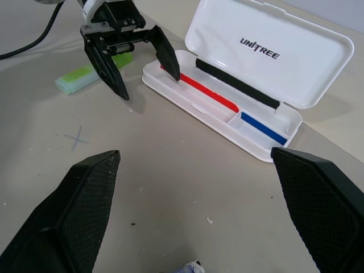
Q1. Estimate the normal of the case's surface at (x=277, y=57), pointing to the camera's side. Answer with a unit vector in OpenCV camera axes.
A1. (-0.57, 0.31, -0.76)

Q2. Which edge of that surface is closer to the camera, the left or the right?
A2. Right

